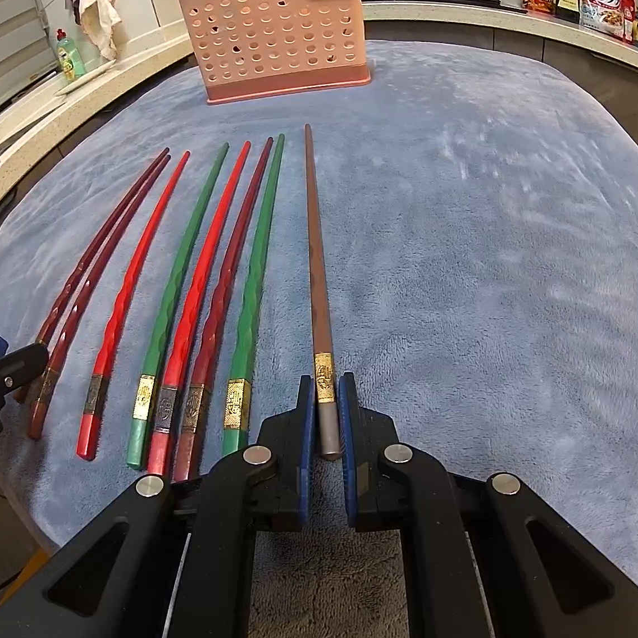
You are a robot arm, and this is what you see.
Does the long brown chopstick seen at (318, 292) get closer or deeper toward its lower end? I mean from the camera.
closer
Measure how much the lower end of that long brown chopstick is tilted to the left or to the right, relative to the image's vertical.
to the right by 4°
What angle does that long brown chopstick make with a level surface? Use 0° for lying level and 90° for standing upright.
1°
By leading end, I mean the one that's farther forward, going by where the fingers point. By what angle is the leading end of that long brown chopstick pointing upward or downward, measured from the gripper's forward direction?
upward by 37°
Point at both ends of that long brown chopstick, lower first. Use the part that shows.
(330, 460) and (308, 124)
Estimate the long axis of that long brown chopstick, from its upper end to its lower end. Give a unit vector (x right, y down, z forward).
[0.05, 0.82, -0.57]
